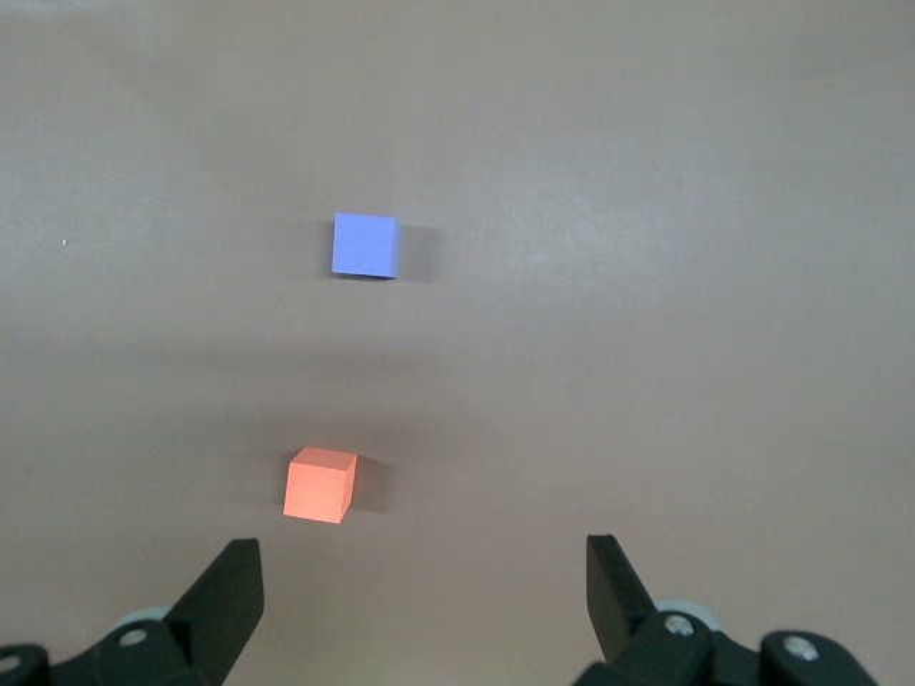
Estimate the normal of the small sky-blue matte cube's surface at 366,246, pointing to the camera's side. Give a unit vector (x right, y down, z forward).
[-0.02, 0.11, -0.99]
